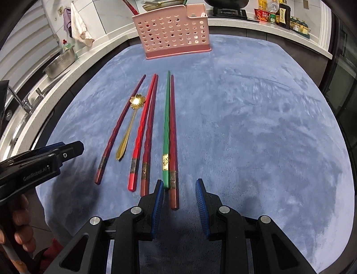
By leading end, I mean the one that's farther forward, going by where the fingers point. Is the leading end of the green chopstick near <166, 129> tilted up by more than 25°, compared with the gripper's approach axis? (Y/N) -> Y
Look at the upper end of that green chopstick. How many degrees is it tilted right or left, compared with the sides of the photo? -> Right by 2°.
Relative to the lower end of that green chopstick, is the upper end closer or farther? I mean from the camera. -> Farther.
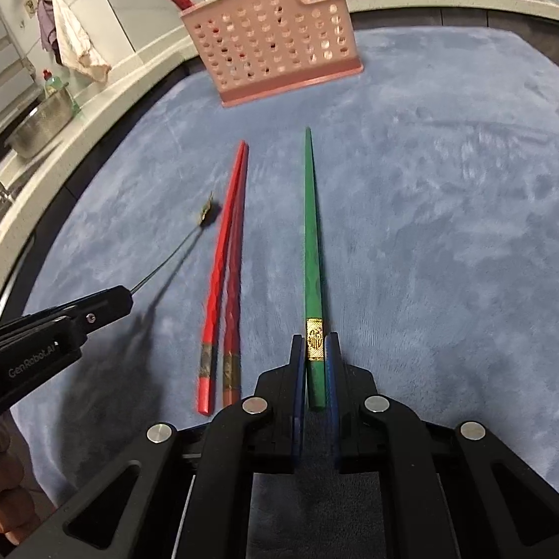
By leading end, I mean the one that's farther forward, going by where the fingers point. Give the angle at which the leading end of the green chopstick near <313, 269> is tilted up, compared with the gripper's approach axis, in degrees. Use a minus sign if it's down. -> 34
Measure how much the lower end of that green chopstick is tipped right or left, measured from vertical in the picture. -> Right by 2°.
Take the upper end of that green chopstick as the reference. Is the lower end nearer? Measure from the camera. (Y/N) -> Y
